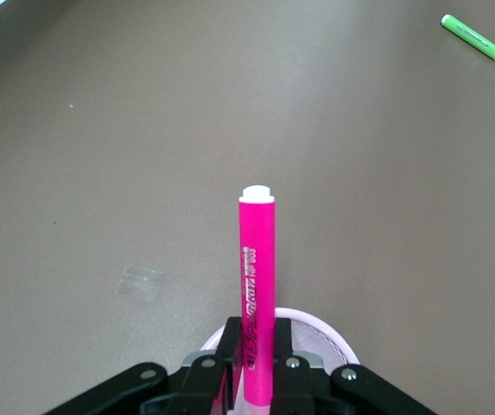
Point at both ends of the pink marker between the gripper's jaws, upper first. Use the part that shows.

column 257, row 185 and column 259, row 406

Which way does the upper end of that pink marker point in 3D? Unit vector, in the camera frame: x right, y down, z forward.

[-0.01, -0.99, -0.15]

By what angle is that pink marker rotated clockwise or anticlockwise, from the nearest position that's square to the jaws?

1° clockwise

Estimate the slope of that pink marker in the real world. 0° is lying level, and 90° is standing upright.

36°

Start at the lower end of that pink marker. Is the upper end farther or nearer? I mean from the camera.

nearer

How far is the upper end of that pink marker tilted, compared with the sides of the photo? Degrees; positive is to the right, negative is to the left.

0

